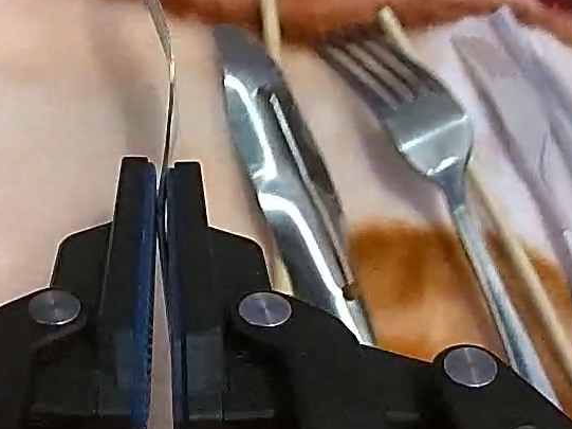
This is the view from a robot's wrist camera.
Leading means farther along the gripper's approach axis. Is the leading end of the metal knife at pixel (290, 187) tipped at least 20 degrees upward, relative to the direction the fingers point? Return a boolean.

true

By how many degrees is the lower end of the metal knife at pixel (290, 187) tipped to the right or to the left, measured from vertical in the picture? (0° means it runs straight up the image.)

21 degrees right

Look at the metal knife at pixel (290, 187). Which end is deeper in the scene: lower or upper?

upper

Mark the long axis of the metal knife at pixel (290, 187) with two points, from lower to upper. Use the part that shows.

(352, 351) and (226, 23)

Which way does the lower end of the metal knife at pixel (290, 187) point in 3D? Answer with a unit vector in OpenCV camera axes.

(0.34, 0.91, -0.24)

